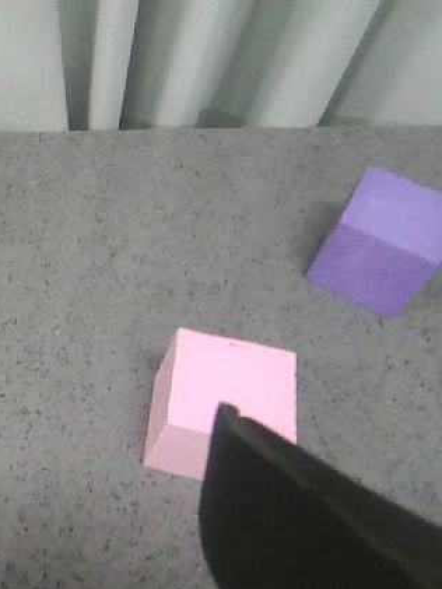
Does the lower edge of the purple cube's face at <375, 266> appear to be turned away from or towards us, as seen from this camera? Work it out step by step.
Normal (right, down, forward): (-0.38, 0.68, -0.62)
Result: away

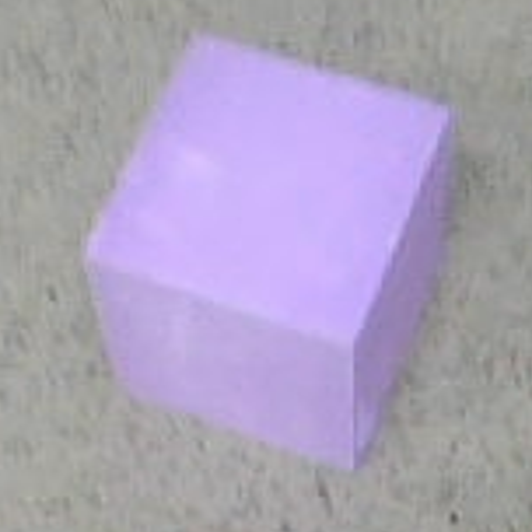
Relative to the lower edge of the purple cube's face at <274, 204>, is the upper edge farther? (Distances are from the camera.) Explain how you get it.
Normal (right, down, forward): (-0.04, -0.51, -0.86)
Result: yes

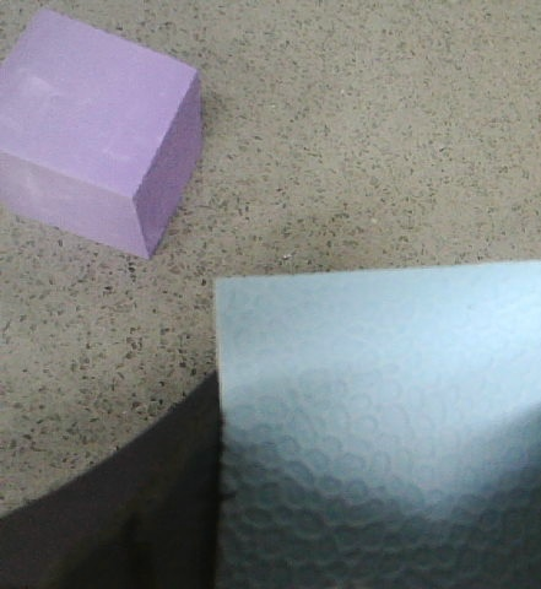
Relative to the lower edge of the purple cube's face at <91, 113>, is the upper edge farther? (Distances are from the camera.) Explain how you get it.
Normal (right, down, forward): (0.09, -0.29, -0.95)
Result: yes

